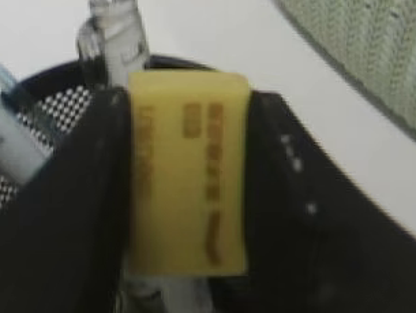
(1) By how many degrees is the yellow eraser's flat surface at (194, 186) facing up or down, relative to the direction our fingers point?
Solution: 15 degrees up
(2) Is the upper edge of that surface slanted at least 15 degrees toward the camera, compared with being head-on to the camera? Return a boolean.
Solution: True
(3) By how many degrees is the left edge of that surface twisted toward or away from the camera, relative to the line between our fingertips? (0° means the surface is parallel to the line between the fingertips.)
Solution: 1 degree toward
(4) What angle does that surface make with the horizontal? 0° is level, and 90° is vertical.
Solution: 56 degrees
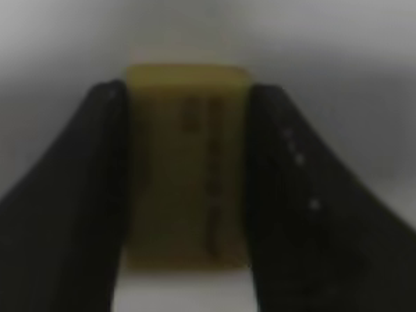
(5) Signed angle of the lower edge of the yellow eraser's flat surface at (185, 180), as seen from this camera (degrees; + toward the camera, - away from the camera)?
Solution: -17
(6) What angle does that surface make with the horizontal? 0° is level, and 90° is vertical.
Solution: 5 degrees
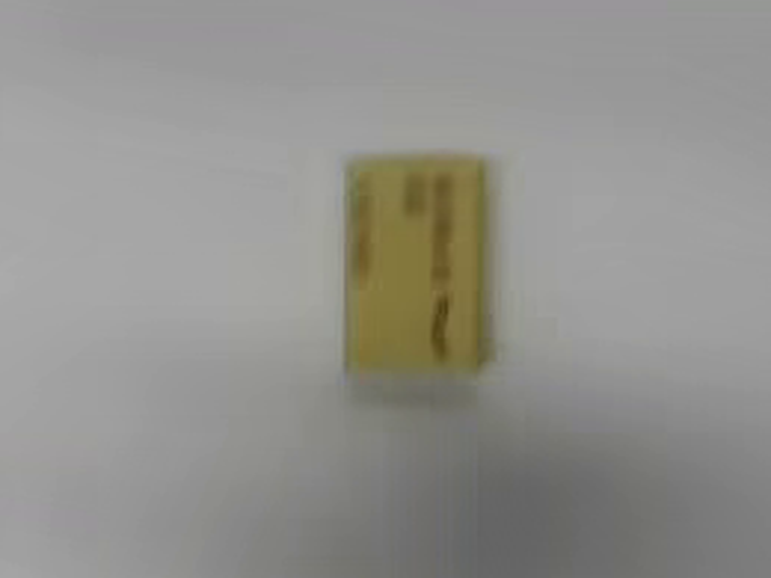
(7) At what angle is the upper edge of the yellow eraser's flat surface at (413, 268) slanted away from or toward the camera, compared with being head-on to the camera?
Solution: 5 degrees away
